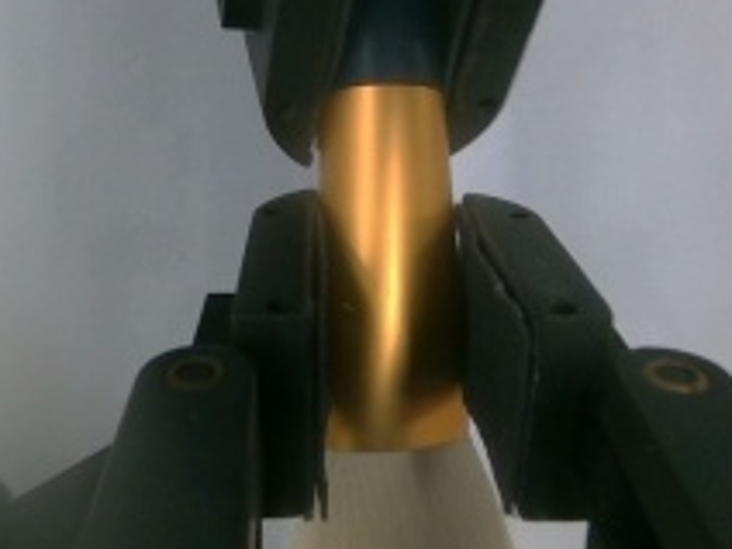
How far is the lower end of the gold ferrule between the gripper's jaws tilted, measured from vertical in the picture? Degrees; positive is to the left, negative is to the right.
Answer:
-3
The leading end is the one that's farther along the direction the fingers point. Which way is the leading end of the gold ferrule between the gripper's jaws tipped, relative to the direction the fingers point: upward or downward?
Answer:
Upward
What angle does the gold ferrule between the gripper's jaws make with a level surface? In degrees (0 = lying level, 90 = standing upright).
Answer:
5°
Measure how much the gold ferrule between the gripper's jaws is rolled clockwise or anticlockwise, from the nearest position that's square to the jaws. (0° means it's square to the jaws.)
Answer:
Anticlockwise by 4°
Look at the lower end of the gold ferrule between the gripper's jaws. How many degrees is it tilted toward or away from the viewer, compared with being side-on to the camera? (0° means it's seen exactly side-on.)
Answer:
Toward the viewer by 1°
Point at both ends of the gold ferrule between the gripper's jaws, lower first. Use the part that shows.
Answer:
401,450 and 379,85
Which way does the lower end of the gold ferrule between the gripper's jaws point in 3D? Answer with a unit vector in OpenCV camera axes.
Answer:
(0.06, 1.00, -0.01)
